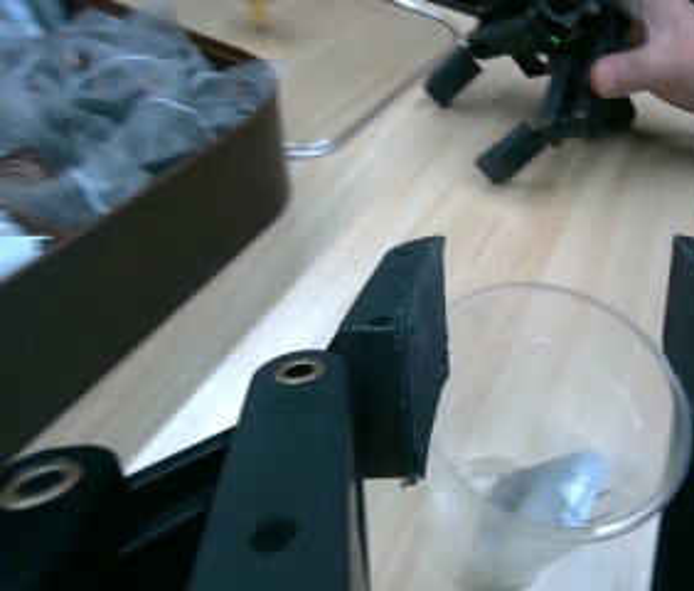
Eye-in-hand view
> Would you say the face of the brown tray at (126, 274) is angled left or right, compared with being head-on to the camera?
Right
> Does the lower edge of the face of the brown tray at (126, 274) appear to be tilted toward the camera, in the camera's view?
No
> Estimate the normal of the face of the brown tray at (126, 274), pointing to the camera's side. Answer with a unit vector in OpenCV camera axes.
(0.86, 0.37, -0.36)
